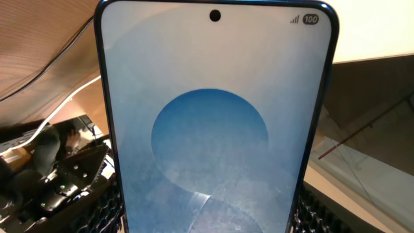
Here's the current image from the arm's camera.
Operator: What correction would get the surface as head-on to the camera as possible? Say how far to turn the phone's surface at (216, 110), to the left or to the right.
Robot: 0 degrees.
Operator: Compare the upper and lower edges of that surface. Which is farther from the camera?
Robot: The lower edge.
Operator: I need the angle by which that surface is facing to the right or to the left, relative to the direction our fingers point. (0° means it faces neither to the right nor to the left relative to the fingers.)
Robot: To the left by 2 degrees.
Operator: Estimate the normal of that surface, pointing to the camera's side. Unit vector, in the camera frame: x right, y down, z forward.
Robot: [-0.04, 0.33, -0.94]
